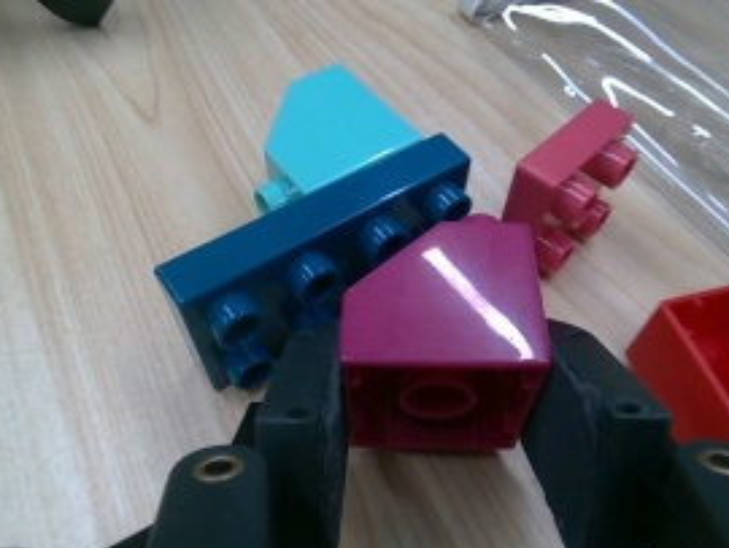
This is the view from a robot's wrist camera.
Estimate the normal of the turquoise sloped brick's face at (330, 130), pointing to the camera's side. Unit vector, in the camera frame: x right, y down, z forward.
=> [0.01, -0.62, -0.79]
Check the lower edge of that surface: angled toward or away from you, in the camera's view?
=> toward me
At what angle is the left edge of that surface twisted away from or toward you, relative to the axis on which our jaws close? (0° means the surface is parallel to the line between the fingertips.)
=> 2 deg toward me
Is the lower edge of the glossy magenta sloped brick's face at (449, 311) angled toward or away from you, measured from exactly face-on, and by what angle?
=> 33 deg toward me
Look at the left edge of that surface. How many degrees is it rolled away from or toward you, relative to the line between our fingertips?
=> 0 deg
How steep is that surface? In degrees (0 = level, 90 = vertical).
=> 3 deg
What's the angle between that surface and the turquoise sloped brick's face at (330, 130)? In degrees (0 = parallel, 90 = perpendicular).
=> 3 deg
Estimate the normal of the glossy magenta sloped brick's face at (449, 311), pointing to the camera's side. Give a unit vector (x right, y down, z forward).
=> [-0.03, -0.59, -0.80]
